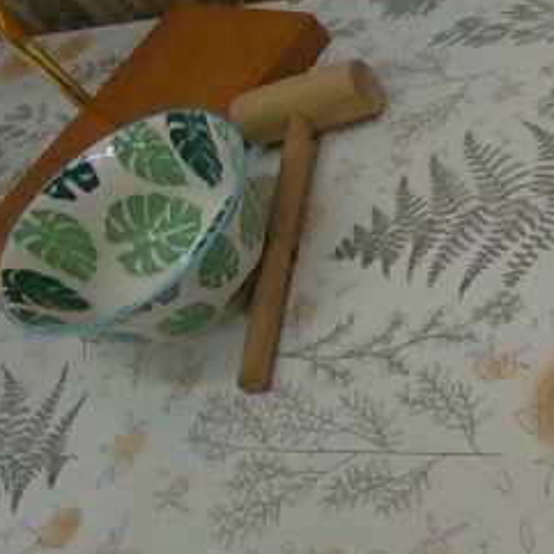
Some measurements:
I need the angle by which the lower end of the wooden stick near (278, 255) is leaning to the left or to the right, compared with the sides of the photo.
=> 11 degrees left
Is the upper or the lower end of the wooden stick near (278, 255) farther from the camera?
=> upper
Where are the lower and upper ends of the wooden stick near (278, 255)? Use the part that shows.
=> (251, 392) and (306, 116)
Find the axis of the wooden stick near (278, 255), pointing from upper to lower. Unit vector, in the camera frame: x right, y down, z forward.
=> x=-0.17, y=0.81, z=-0.57
